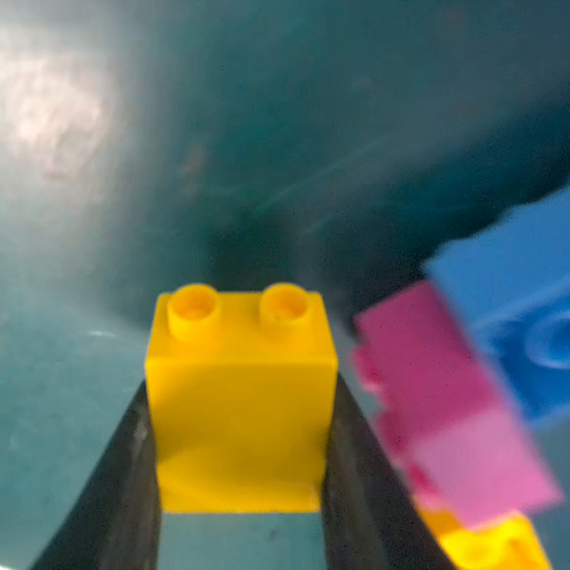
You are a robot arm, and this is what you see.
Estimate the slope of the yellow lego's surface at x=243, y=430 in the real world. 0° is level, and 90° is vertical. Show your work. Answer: Normal (right, down, forward): [0.10, 0.55, -0.83]
Up: [0.16, 0.61, -0.78]
Result: 5 degrees.
